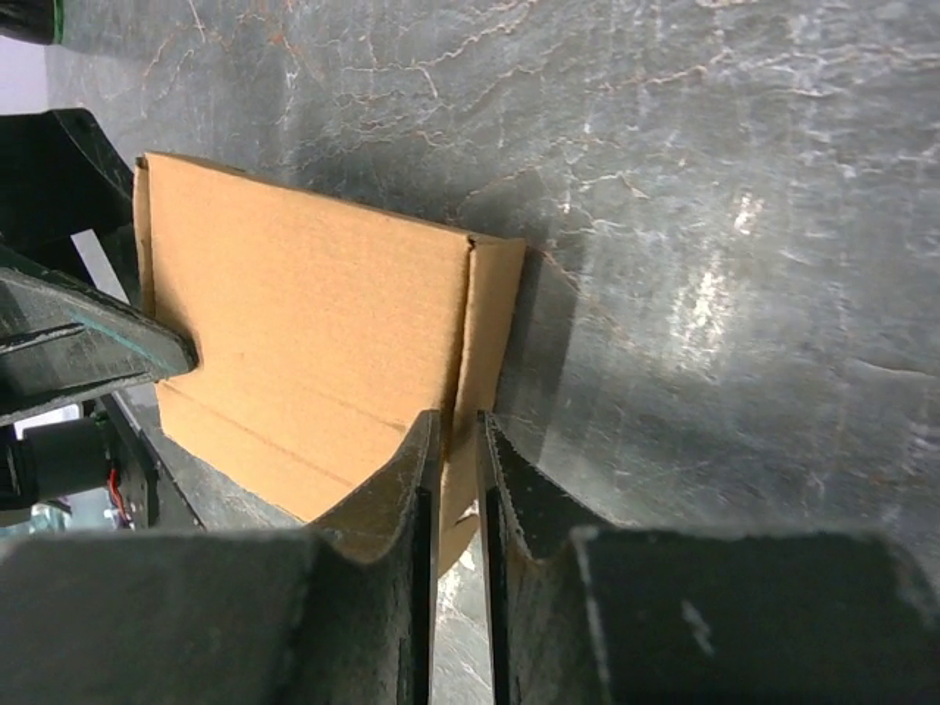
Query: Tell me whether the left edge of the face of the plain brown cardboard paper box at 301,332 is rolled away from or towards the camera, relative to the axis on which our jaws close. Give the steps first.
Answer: Normal (right, down, forward): x=-0.51, y=0.23, z=-0.83
Line between the fingertips: x=1.00, y=-0.01, z=0.01
Result: Away
